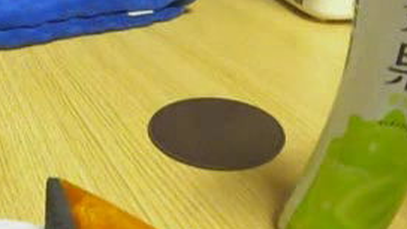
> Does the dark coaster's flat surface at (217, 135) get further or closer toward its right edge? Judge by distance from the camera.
further
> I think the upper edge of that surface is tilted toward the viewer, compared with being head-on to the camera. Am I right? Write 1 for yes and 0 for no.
0
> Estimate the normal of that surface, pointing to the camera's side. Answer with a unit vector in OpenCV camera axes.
x=0.11, y=-0.83, z=-0.54
